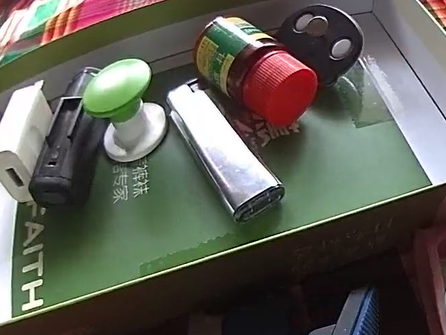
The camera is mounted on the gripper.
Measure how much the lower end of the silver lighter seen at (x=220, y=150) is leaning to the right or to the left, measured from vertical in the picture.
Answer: to the right by 36 degrees
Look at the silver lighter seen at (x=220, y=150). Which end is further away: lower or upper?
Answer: the upper end
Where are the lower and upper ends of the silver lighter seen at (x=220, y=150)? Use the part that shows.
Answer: (x=266, y=211) and (x=176, y=86)
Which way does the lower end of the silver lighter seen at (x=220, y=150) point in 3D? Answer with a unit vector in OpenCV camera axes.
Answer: [0.46, 0.61, -0.64]
